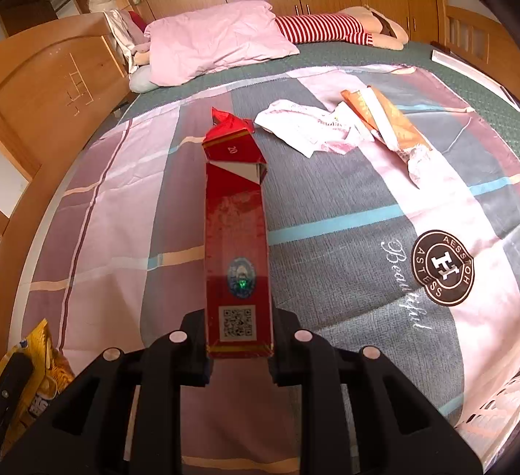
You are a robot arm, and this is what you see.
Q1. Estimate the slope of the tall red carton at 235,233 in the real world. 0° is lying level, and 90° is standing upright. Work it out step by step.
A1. Ends: upper 231,109; lower 241,358
Axis, lower to upper (right, down, forward): (-0.07, -0.96, 0.27)
Up: (-0.17, -0.51, -0.84)
Result: 16 deg

